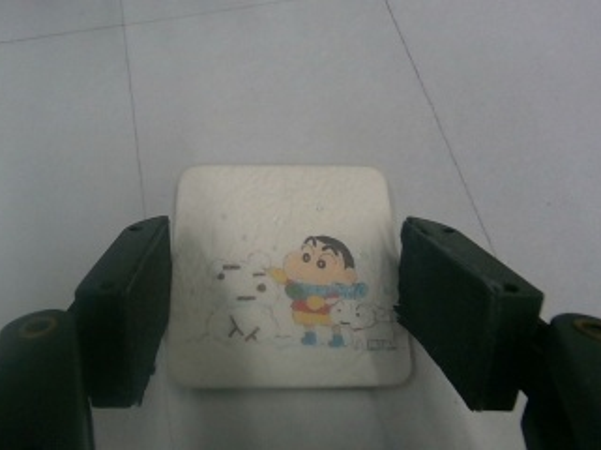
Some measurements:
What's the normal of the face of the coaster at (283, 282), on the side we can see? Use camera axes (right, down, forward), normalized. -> x=0.12, y=-0.33, z=-0.94
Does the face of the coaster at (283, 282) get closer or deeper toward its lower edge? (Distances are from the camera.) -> Closer.
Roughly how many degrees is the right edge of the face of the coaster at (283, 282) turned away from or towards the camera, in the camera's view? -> Away from the camera by 5°.
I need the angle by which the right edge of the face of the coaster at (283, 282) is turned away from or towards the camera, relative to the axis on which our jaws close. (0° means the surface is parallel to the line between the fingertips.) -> 0°.
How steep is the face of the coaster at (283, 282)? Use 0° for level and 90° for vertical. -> 1°.
